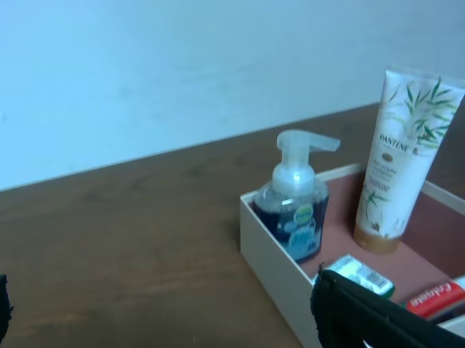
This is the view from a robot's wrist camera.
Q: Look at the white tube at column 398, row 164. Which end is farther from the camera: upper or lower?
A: Lower
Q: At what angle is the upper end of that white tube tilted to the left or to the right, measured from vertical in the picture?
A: Right by 19 deg
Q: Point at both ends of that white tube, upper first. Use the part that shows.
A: column 432, row 68 and column 368, row 250
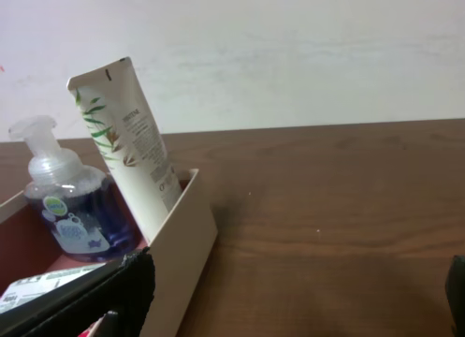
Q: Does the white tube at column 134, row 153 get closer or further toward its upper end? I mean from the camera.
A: Closer
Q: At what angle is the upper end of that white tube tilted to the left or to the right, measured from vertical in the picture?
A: Left by 21 deg
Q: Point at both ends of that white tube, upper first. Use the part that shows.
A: column 99, row 61 and column 166, row 235
